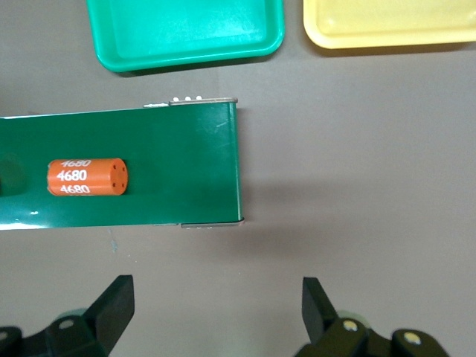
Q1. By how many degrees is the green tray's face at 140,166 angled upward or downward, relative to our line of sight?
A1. 7° down.

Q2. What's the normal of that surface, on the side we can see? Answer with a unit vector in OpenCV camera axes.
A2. [-0.05, 0.16, -0.99]

